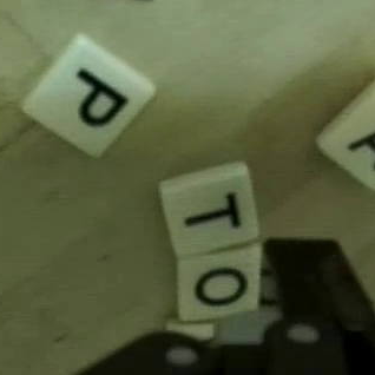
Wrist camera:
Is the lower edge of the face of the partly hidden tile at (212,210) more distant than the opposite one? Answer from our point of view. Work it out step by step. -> Normal (right, down, forward): [0.13, 0.56, -0.82]
Result: Yes
